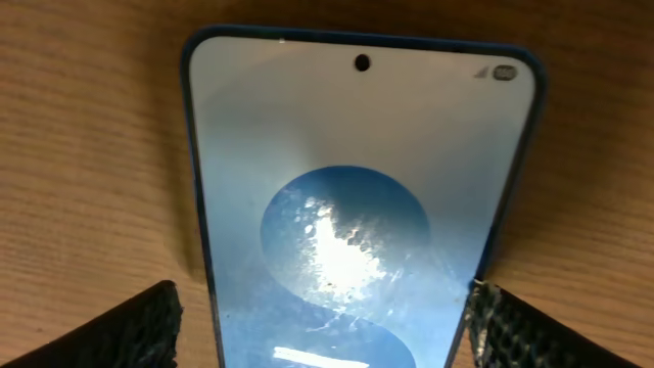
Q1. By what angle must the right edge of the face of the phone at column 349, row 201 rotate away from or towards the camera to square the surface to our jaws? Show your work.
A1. Normal (right, down, forward): x=-0.06, y=0.41, z=-0.91
Line between the fingertips: x=1.00, y=0.01, z=-0.01
Result: turn it away from the camera by 3°

